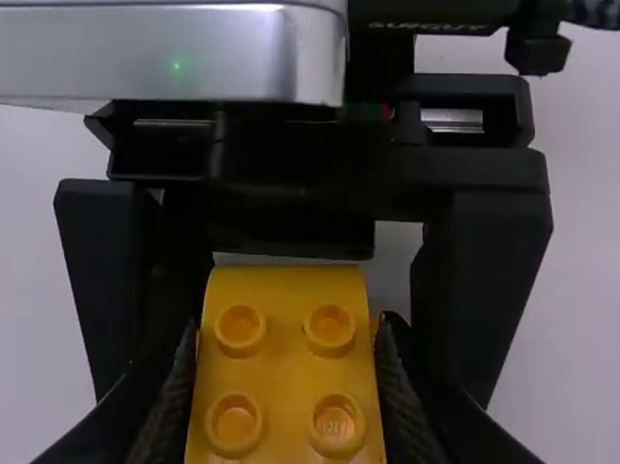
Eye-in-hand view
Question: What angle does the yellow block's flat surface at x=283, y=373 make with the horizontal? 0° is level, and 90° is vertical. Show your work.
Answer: Normal (right, down, forward): [0.01, -0.54, -0.84]
Up: [-0.01, -0.60, -0.80]
Result: 5 degrees.

